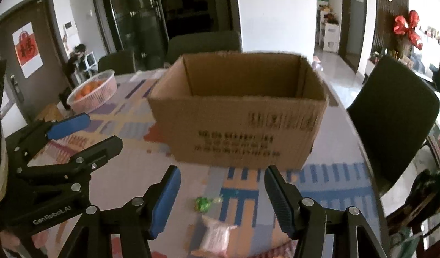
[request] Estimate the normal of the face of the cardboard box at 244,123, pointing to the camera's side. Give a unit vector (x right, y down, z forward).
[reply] (-0.21, 0.72, -0.66)
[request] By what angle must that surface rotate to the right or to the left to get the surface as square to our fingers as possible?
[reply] Turn it to the right by 13 degrees
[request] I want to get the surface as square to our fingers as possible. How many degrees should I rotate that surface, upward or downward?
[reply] Turn it upward by 31 degrees
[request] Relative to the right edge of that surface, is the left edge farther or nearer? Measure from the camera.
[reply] Farther
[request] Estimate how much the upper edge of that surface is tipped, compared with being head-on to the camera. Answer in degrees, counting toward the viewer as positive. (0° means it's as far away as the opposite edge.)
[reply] 45
